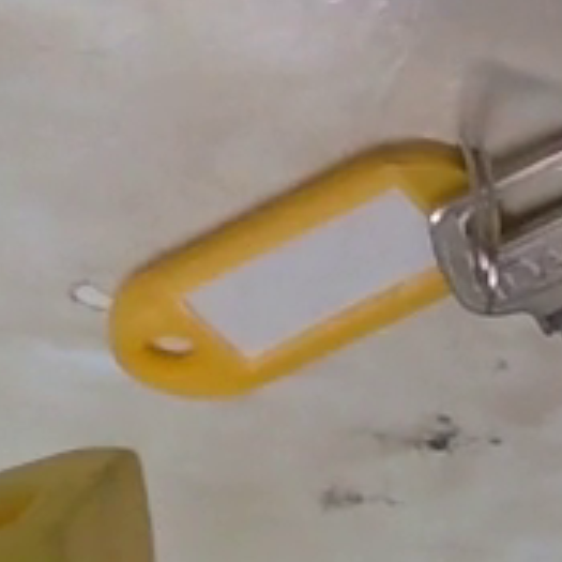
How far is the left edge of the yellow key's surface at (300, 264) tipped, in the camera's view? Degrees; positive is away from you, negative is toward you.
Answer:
-3
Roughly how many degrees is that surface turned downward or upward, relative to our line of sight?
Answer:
down by 46°
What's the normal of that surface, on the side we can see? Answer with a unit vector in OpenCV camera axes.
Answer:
(0.02, 0.73, -0.68)
